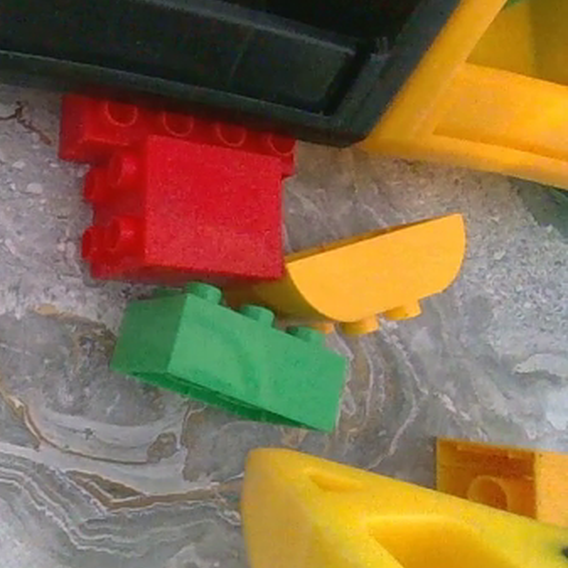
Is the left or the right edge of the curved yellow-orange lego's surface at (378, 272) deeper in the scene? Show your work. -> Normal (right, down, forward): [0.63, -0.08, -0.77]
Result: right
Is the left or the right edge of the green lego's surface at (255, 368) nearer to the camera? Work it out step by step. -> Normal (right, down, forward): [0.62, -0.08, -0.78]
Result: left
